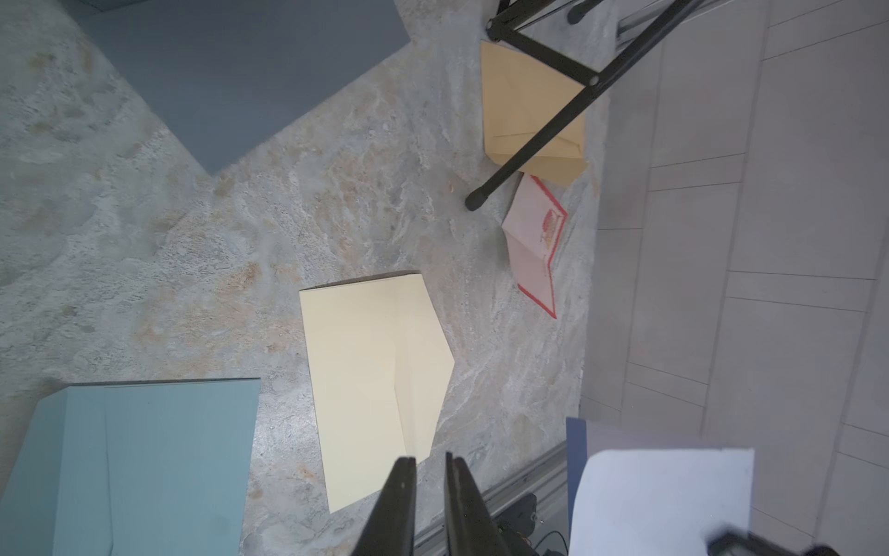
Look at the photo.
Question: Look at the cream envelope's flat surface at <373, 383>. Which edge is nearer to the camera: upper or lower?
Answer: the upper edge

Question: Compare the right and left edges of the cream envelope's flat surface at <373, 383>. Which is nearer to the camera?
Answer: the left edge

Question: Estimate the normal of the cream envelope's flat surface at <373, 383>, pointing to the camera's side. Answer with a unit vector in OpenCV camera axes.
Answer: [0.62, 0.11, -0.78]

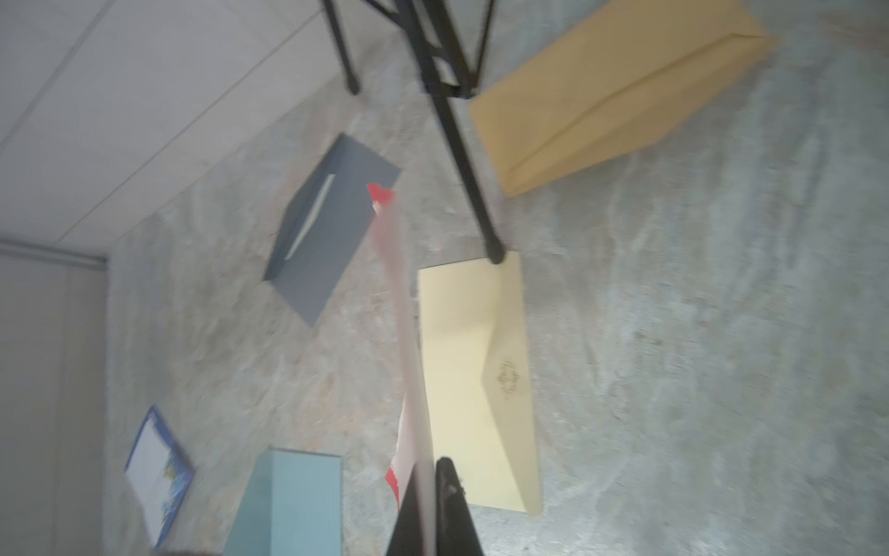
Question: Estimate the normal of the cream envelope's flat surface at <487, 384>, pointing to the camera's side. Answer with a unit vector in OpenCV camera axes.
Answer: [-0.38, -0.18, -0.91]

